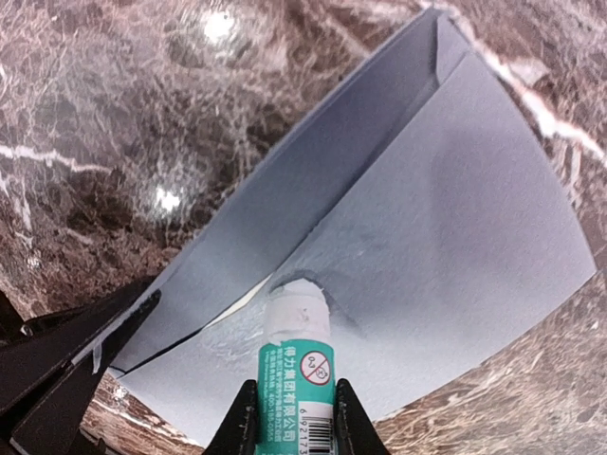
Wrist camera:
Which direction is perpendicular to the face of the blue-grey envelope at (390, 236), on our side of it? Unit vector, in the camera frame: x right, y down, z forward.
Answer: [-0.14, 0.36, -0.92]
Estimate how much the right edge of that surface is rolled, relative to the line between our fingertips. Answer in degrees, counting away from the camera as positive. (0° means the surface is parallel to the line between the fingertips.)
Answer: -9
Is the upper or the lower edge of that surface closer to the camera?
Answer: The upper edge
